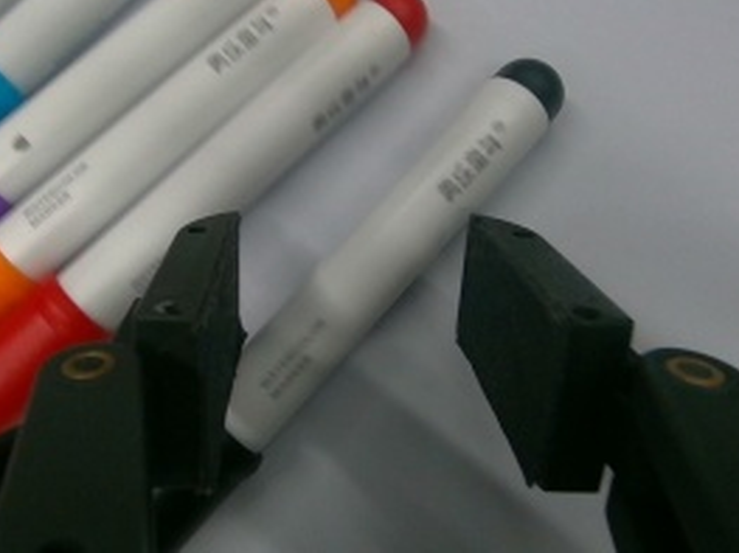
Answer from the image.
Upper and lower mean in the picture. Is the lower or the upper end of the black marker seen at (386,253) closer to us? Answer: the lower end
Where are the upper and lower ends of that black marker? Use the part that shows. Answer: (547,65) and (230,432)
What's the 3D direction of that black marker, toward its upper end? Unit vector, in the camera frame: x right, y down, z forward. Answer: [0.65, -0.75, 0.14]
